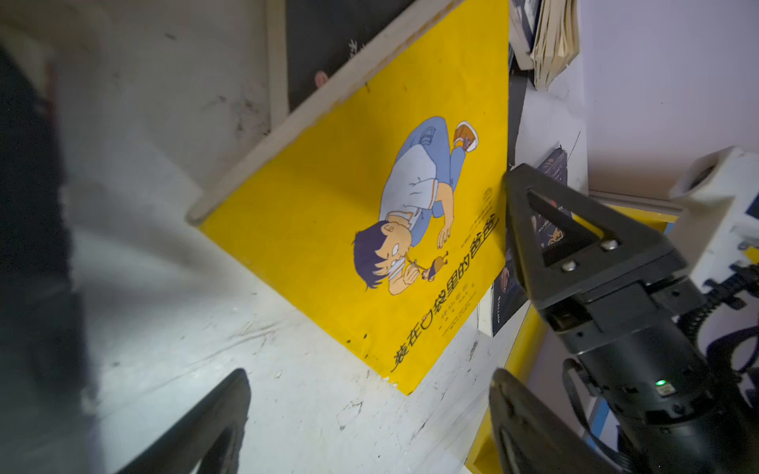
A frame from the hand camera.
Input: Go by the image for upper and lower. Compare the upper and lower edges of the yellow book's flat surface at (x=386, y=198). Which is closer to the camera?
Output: upper
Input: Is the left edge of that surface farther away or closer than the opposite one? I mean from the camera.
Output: closer
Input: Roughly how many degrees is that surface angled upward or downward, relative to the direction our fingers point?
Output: 3° down
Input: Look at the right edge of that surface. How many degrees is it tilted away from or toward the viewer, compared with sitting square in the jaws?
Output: 38° away
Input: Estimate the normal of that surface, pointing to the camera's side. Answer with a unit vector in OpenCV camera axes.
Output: [0.64, 0.40, -0.66]
